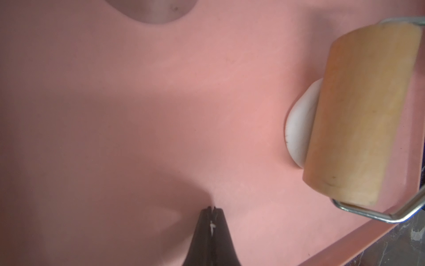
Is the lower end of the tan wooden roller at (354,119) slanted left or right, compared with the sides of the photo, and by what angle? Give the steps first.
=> Ends: lower (342,201); upper (367,26)
Result: Left by 8°
